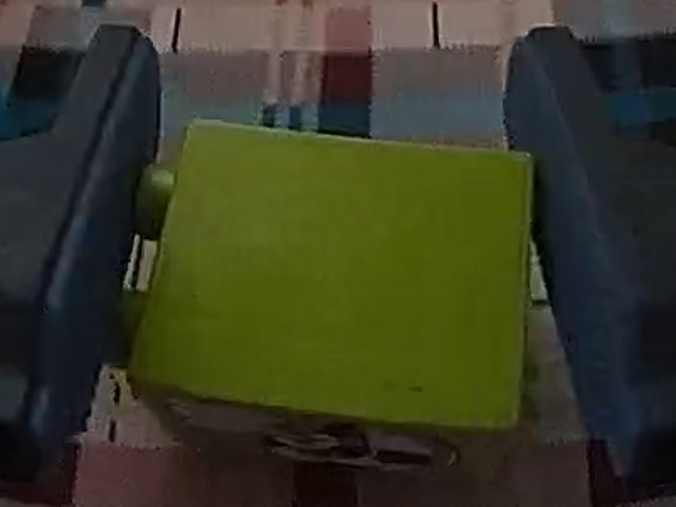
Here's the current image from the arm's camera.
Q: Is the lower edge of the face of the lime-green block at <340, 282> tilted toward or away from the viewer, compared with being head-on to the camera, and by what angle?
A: toward by 17 degrees
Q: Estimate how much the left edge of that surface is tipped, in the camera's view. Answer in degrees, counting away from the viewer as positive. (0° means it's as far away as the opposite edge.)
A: 2
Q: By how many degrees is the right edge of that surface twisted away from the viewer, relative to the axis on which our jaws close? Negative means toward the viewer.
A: -2
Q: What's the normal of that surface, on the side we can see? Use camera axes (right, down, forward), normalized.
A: (-0.03, -0.32, -0.95)
